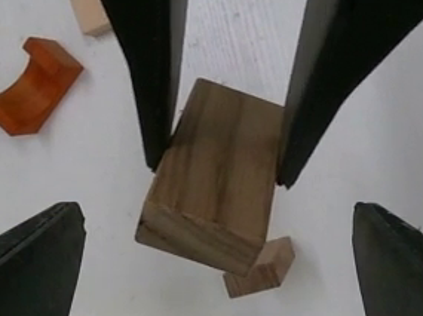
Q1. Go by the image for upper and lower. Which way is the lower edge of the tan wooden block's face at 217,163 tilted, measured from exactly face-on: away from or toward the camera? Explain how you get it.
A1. Normal (right, down, forward): x=0.23, y=-0.73, z=-0.64
Result: Toward

